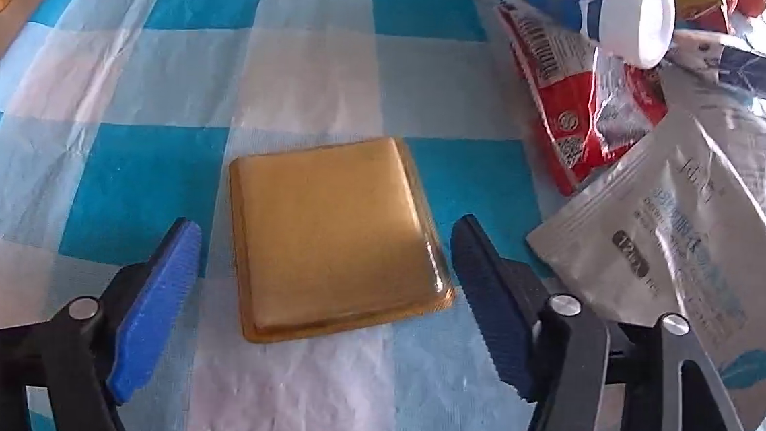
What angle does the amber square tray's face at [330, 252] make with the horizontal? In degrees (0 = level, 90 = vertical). 3°
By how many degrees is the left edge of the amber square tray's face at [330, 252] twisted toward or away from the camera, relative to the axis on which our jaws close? away by 1°
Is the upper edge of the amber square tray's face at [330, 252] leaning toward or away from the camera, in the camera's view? away
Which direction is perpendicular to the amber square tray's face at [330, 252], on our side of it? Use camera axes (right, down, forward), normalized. [0.12, -0.38, -0.92]
